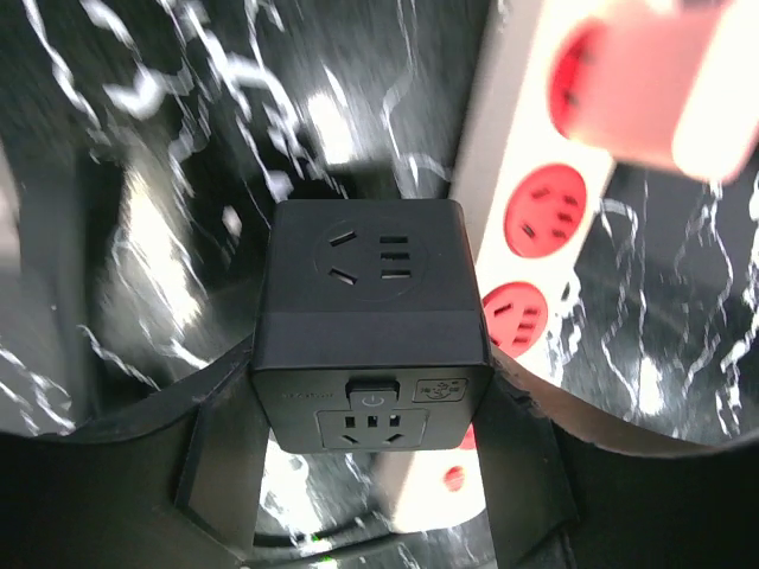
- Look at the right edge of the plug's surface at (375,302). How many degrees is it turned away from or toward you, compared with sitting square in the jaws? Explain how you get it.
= Normal (right, down, forward): [0.02, -0.62, -0.78]
Line between the fingertips: [1.00, 0.01, 0.00]
Result: 1° away
